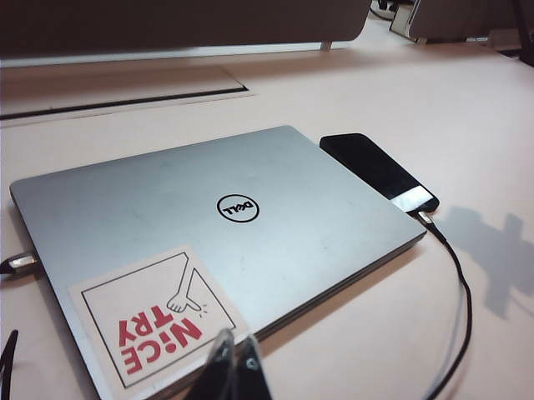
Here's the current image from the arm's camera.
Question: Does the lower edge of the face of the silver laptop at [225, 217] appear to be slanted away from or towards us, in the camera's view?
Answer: towards

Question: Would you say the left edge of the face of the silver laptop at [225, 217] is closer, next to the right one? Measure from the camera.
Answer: yes

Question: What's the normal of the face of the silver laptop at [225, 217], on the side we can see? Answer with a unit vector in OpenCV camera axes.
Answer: (0.19, -0.77, -0.61)

